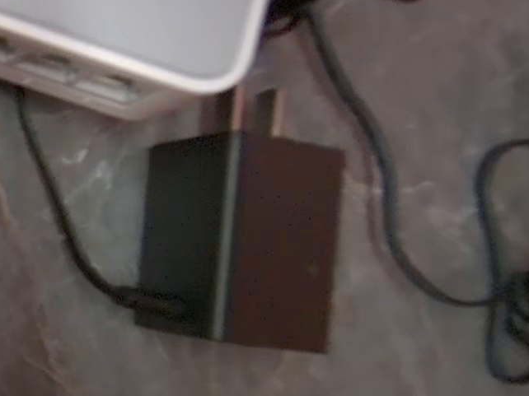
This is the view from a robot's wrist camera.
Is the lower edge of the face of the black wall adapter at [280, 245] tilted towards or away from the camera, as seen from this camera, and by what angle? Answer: 0 deg
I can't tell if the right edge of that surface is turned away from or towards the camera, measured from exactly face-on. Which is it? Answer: away
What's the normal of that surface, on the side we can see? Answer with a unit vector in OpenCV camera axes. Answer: (0.76, -0.06, -0.64)
